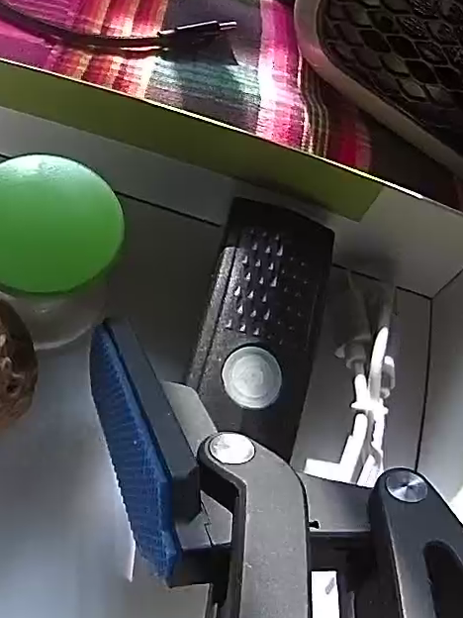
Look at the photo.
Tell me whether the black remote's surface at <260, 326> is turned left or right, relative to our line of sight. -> Right
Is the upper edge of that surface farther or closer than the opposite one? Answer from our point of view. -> Farther
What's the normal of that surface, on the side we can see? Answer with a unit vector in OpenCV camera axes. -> x=0.31, y=-0.41, z=-0.86
